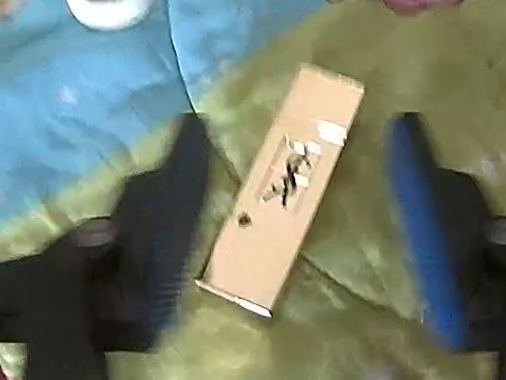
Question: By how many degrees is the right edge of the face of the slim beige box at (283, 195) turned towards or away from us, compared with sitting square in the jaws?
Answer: away from us by 2°

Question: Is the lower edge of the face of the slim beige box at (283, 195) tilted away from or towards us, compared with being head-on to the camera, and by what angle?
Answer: towards us by 18°

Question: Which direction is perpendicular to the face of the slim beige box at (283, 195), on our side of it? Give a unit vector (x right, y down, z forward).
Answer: x=-0.03, y=-0.32, z=-0.95

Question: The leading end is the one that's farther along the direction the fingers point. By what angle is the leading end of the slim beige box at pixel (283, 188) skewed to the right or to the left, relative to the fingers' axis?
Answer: to the right by 26°

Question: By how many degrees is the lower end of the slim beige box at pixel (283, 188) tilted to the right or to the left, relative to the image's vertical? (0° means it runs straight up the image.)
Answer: to the left by 25°

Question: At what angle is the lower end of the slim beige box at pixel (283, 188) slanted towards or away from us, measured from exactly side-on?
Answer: towards us by 19°

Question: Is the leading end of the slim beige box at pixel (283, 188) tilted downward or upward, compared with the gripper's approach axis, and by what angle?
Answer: upward by 34°

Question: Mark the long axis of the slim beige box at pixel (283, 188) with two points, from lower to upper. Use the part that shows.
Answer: (229, 302) and (336, 71)

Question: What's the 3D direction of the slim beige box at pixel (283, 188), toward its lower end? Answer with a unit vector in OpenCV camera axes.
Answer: x=-0.42, y=0.87, z=-0.28

